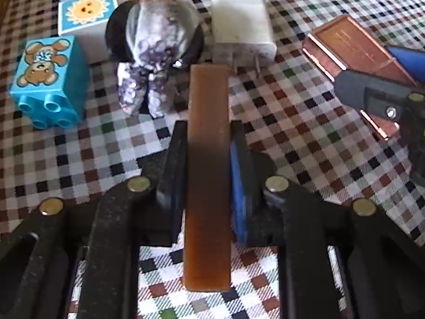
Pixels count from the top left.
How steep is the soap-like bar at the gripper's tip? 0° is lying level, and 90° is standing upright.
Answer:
12°.
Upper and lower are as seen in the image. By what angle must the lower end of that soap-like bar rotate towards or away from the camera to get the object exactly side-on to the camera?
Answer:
Turn it 7° away from the camera.
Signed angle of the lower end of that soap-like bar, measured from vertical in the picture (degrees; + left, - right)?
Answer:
2
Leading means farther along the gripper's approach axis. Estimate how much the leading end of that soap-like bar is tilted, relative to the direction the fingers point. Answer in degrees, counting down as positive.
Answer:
-44
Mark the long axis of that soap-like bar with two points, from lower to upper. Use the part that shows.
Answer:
(205, 291) and (212, 63)
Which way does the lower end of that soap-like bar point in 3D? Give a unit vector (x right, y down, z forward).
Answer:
x=-0.03, y=0.99, z=-0.17
